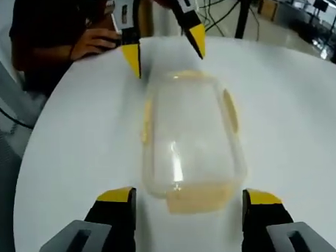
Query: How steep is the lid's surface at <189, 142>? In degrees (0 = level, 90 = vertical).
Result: 0°
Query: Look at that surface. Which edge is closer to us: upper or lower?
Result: Lower
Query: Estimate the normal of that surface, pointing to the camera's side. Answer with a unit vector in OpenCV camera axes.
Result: (-0.07, -0.58, -0.81)
